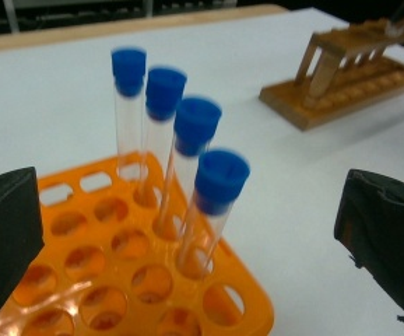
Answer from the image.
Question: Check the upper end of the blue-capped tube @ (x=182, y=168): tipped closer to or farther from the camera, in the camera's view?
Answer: Closer.

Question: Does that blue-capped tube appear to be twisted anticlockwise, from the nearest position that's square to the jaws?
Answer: No.

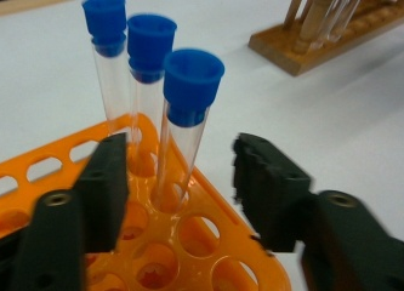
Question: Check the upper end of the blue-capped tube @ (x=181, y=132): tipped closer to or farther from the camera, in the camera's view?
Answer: Closer.

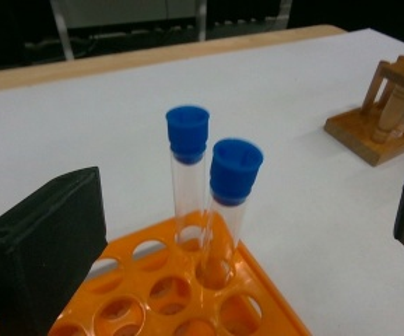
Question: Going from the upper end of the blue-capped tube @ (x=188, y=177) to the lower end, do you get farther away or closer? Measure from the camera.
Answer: Farther away.

